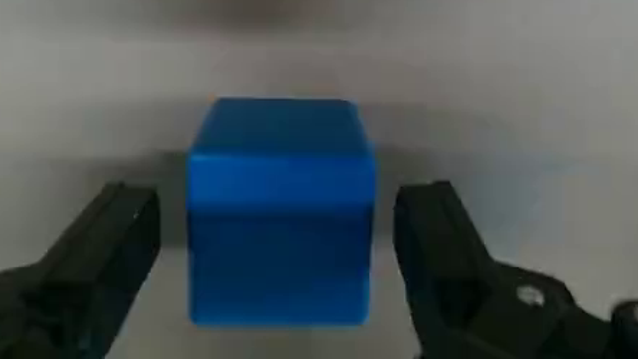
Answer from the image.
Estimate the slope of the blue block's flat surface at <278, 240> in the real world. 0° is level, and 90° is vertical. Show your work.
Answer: Normal (right, down, forward): (0.05, 0.37, -0.93)
Up: (0.05, 0.40, -0.92)
Result: 1°
